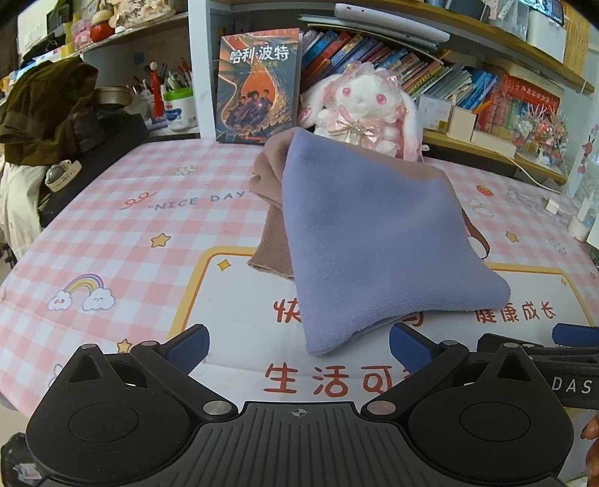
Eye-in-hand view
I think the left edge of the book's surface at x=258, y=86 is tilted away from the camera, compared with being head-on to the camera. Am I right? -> Yes
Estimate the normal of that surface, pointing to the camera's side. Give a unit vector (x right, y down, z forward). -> (-0.33, 0.40, -0.86)
